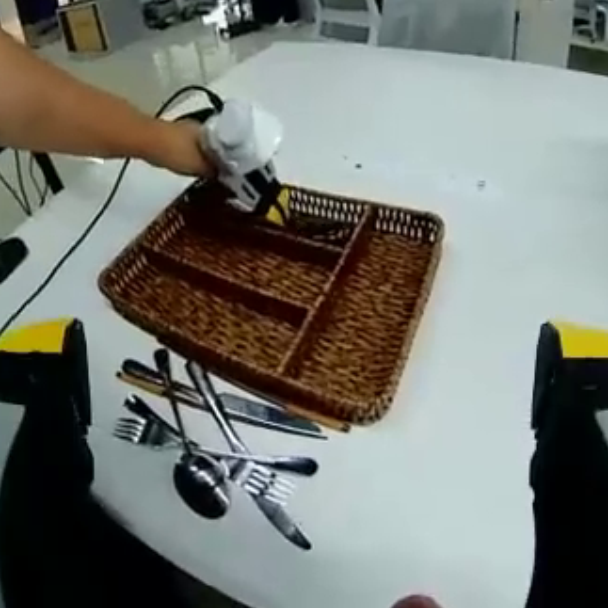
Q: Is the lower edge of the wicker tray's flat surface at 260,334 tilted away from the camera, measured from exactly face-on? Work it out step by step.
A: Normal (right, down, forward): [-0.12, -0.56, -0.82]
Result: no
